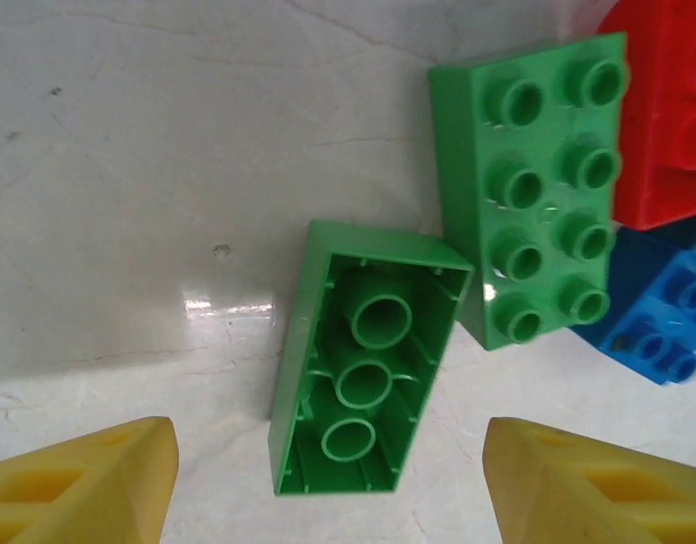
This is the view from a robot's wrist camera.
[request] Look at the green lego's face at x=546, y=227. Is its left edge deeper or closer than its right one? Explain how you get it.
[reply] Normal (right, down, forward): (0.23, 0.40, -0.89)
Result: closer
